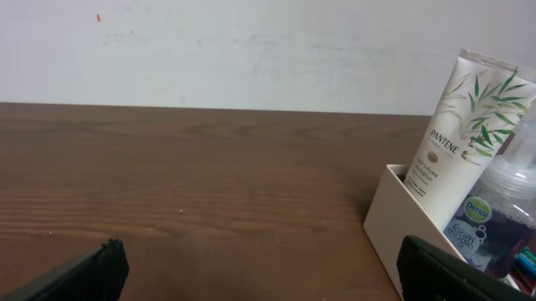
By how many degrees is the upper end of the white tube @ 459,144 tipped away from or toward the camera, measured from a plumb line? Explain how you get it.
Ends: upper 508,57; lower 418,219
Axis, lower to upper (right, down, forward): (0.20, -0.88, -0.43)
Up: (0.10, -0.85, -0.51)
Result: away from the camera by 7°

